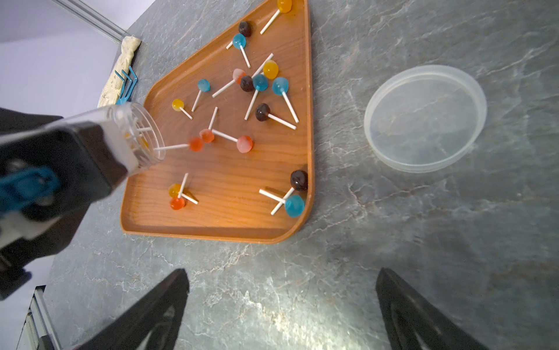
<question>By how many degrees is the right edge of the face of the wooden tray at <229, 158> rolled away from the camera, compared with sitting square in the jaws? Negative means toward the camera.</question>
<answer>-33</answer>
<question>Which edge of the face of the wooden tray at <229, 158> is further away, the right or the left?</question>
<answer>The left edge</answer>
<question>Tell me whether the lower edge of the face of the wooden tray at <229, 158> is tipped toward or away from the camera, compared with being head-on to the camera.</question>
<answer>Toward the camera</answer>
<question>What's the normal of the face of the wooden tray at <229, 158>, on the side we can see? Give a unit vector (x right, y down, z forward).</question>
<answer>x=-0.55, y=-0.21, z=-0.81</answer>
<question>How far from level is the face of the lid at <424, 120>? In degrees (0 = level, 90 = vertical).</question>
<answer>0°</answer>
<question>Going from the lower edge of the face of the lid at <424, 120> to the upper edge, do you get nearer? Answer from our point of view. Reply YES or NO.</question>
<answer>NO</answer>
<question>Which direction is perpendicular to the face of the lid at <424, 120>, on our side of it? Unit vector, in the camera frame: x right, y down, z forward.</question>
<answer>x=-0.55, y=-0.21, z=-0.81</answer>
